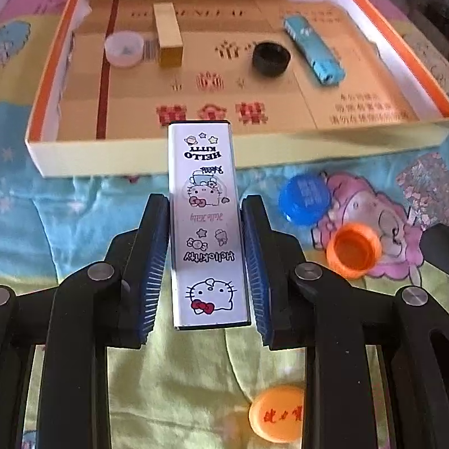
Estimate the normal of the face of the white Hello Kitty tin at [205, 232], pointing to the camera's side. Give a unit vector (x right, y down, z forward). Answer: (0.11, -0.24, -0.96)
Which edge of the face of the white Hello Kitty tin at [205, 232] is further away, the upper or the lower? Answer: Upper
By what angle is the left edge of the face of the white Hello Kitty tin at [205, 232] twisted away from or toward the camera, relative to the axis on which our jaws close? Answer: 3 degrees toward
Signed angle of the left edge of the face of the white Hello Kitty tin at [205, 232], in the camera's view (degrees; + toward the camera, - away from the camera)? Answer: 3
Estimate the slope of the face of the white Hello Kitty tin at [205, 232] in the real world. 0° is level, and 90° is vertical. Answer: 12 degrees
